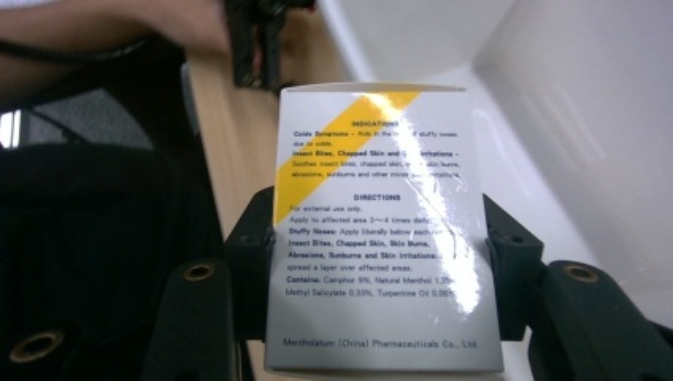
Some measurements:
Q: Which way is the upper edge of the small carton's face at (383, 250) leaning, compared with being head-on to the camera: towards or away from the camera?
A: away from the camera
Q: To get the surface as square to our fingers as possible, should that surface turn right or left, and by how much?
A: turn it 1° right
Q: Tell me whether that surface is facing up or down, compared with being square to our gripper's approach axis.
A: up
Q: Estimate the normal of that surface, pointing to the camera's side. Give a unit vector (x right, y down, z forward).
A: (-0.01, -0.31, -0.95)
